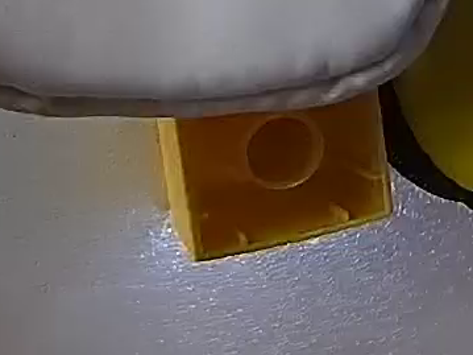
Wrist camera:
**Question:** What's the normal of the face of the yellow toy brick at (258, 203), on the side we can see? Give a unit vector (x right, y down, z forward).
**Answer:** [0.27, 0.26, -0.93]

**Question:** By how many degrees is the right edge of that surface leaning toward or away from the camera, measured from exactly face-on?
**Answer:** 18 degrees away from the camera

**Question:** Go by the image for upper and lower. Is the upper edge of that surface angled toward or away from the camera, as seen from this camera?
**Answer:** toward the camera

